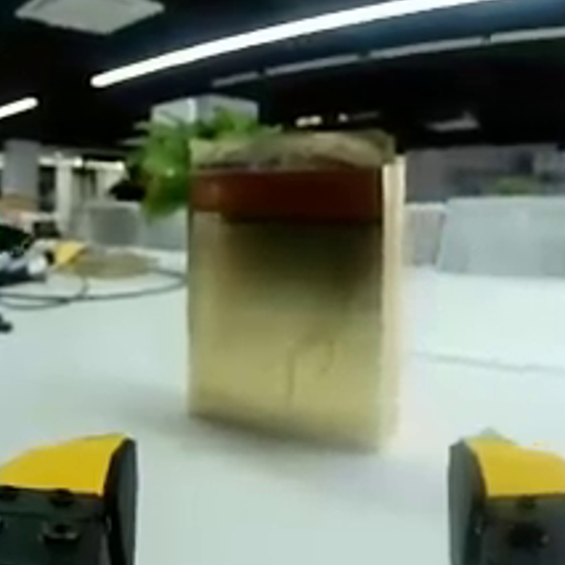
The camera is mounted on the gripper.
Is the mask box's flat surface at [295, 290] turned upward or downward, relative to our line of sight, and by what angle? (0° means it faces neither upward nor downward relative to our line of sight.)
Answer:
10 degrees down
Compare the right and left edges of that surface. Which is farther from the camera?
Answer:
left
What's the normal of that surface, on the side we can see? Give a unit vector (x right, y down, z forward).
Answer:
x=-0.46, y=0.14, z=-0.88
